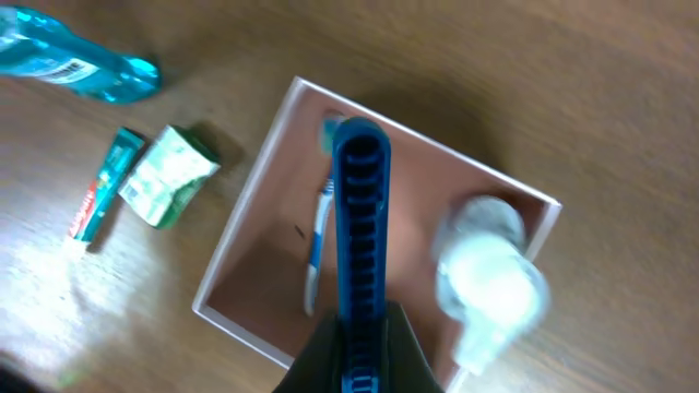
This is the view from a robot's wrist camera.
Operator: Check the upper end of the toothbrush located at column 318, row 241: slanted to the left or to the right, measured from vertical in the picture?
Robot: to the right
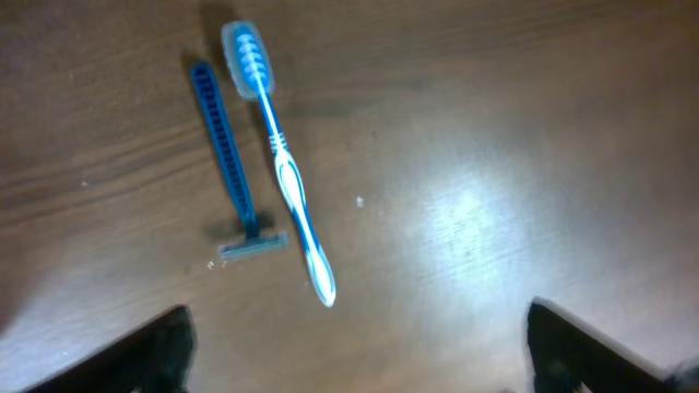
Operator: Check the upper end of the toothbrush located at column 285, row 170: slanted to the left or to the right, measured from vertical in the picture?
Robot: to the left
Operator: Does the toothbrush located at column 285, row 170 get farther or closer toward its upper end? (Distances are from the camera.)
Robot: closer
